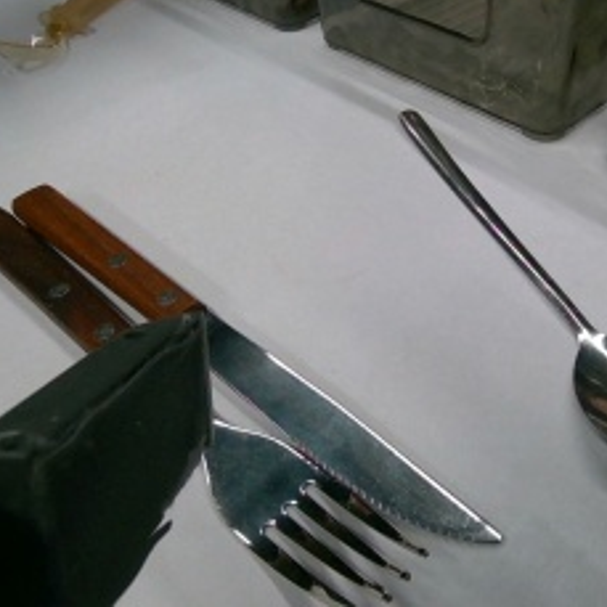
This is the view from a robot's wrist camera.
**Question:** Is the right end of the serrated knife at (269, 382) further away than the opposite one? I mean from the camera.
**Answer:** no

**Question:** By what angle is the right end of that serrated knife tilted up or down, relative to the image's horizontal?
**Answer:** 38° down

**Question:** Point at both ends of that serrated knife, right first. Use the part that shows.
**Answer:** (490, 557) and (26, 188)

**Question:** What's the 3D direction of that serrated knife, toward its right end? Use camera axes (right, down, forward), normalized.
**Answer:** x=0.70, y=0.49, z=-0.52

